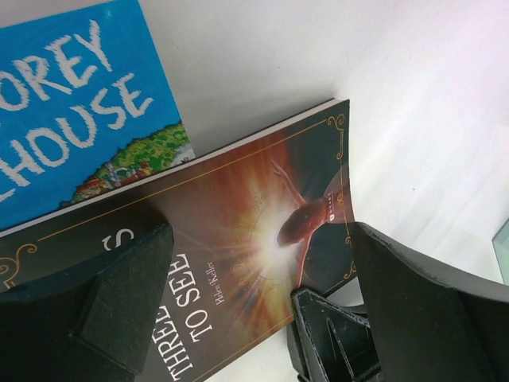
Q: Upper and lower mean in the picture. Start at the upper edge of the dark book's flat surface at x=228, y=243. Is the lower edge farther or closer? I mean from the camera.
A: Farther.
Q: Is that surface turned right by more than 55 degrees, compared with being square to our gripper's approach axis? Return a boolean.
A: False
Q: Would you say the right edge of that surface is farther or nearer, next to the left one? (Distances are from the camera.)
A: Farther.
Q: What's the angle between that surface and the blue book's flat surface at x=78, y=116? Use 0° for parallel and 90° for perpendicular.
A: 3 degrees.
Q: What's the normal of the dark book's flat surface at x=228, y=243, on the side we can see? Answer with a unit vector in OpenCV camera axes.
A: (0.54, 0.34, -0.77)
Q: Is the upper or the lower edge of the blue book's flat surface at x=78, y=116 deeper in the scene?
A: Lower.
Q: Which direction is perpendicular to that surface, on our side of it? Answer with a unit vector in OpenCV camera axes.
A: (0.50, 0.36, -0.79)
